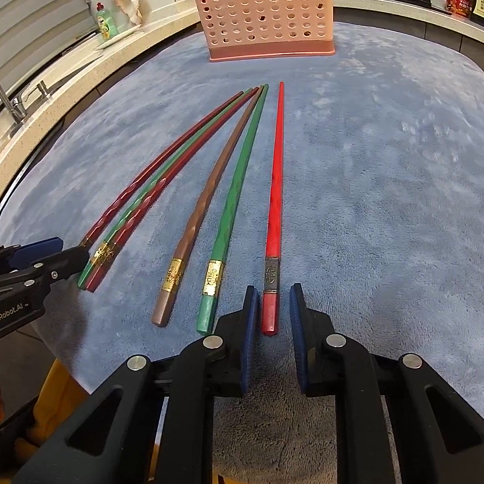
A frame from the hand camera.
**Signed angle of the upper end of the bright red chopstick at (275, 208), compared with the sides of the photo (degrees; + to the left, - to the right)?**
-3

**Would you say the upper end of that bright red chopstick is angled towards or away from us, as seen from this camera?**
Away from us

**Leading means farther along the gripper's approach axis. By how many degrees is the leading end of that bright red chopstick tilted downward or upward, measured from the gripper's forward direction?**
45 deg upward

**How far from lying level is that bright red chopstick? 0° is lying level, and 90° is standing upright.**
1 deg

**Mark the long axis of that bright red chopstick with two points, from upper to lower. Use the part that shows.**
(282, 81) and (268, 335)

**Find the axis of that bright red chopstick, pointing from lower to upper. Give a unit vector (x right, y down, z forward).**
[0.11, -0.88, 0.46]

